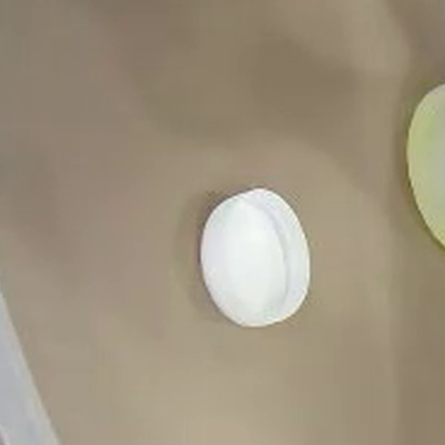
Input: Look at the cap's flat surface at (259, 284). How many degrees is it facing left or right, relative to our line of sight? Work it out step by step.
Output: Normal (right, down, forward): [0.68, -0.16, -0.72]
Result: 45 degrees right
